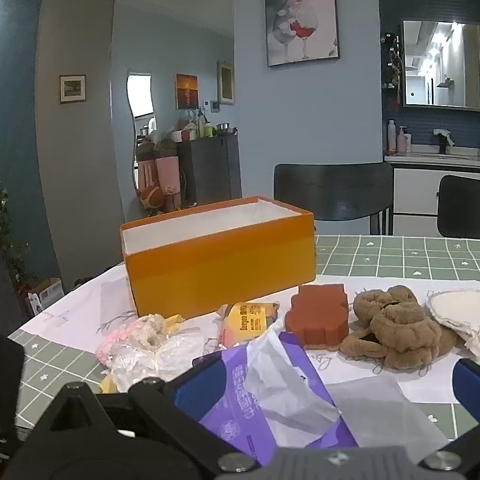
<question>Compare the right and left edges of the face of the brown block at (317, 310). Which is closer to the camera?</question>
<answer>right</answer>
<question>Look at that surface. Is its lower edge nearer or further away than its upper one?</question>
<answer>nearer</answer>
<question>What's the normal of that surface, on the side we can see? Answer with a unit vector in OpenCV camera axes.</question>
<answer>(-0.15, -0.95, -0.29)</answer>
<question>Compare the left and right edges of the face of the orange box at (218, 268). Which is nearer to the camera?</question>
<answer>left</answer>
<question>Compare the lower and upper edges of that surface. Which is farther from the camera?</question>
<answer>lower</answer>
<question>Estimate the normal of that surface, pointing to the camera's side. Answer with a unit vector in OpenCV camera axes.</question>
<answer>(0.34, 0.23, -0.91)</answer>
